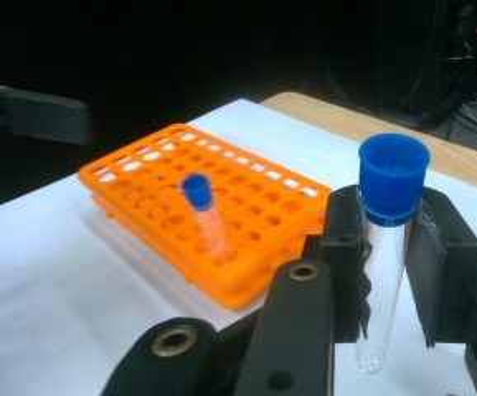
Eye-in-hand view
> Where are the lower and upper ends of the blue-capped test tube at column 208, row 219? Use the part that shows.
column 225, row 263 and column 191, row 174
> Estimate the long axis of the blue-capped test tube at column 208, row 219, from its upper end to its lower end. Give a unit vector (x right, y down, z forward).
[0.19, 0.71, 0.68]
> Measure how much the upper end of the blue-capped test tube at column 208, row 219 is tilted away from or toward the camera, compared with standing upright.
6 degrees toward
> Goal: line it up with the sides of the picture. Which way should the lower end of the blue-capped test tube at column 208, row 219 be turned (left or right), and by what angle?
turn it 21 degrees left
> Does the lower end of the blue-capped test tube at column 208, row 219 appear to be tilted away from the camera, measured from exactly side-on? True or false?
true
